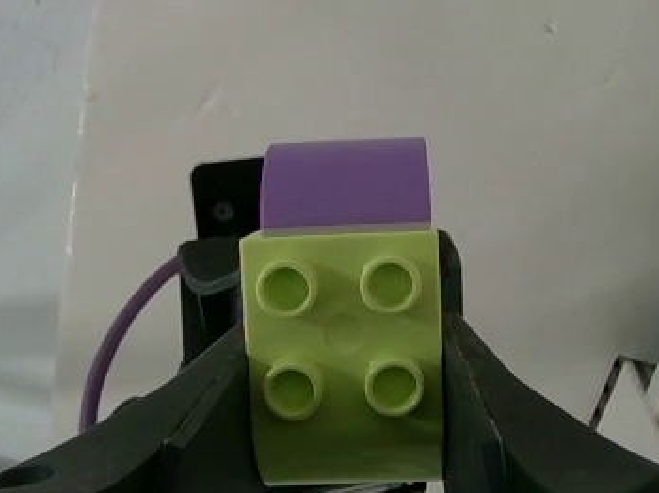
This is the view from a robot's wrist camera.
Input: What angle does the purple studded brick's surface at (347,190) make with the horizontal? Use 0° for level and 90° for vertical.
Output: 84 deg
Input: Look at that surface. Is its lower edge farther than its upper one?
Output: no
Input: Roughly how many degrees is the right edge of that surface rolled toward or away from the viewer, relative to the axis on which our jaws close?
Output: 1 deg away from the viewer
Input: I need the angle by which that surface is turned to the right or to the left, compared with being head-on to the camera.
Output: 3 deg to the left
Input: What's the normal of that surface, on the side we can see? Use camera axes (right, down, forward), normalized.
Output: [-0.06, -0.50, -0.87]
